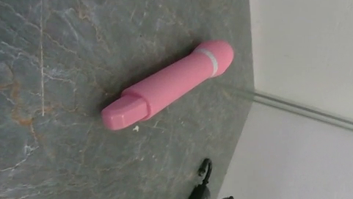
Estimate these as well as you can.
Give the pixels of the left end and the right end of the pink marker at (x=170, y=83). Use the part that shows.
(x=105, y=125) and (x=230, y=46)
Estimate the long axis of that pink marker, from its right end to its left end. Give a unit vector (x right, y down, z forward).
[-0.51, 0.40, -0.76]
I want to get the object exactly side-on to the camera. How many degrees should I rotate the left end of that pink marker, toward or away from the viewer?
Turn it away from the viewer by 53°.
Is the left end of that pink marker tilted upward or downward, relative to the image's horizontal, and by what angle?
Downward by 32°.
